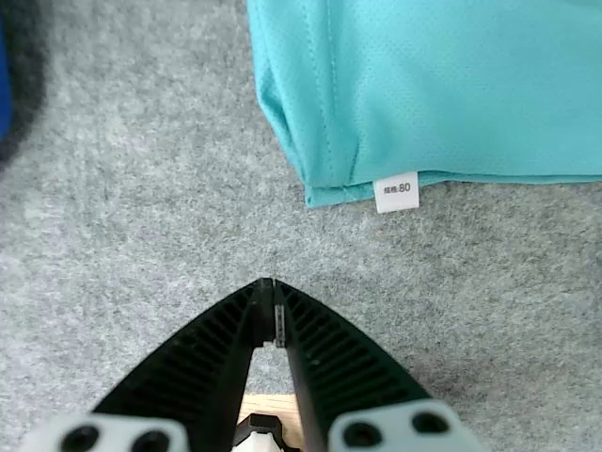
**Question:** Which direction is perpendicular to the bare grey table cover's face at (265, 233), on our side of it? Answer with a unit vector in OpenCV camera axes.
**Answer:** (0.03, 0.49, -0.87)

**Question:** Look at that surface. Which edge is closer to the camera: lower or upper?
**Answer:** Upper

